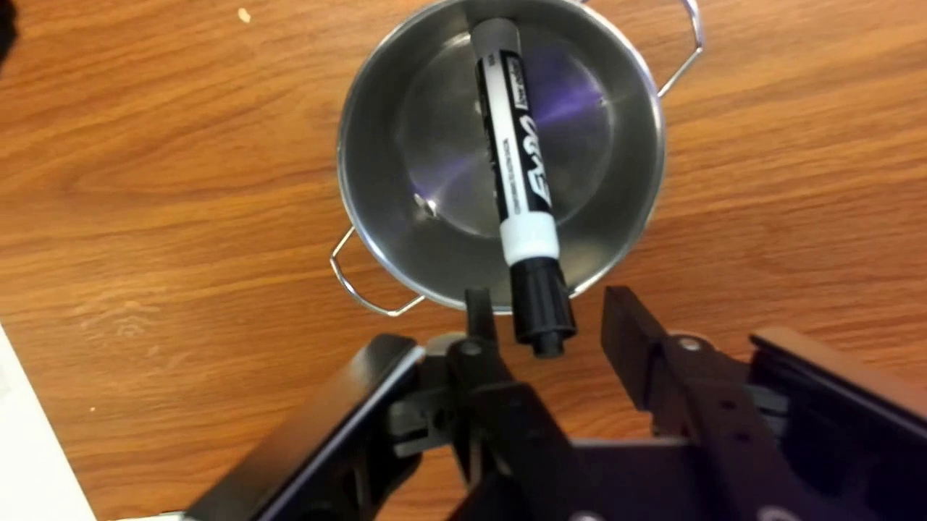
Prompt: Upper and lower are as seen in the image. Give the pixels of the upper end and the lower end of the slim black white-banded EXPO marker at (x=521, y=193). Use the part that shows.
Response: (x=489, y=19) and (x=552, y=356)

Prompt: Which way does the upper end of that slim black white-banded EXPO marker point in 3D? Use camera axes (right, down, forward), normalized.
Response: (-0.14, -0.94, 0.30)

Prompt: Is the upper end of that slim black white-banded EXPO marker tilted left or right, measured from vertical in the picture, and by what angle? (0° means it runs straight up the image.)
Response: 11° left

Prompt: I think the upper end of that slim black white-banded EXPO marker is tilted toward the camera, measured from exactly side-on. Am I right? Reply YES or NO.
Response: NO

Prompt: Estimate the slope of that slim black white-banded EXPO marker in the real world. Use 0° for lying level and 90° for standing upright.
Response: 34°

